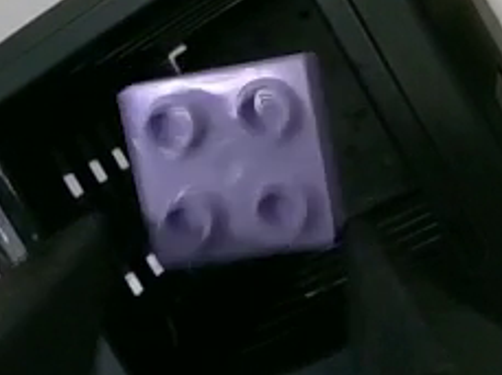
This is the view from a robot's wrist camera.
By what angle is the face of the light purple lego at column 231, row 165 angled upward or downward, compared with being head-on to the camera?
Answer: down by 6°
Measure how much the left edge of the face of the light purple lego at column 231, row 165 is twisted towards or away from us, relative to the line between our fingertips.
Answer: towards by 3°
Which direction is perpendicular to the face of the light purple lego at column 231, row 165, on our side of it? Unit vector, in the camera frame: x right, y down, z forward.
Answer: (0.03, 0.13, -0.99)
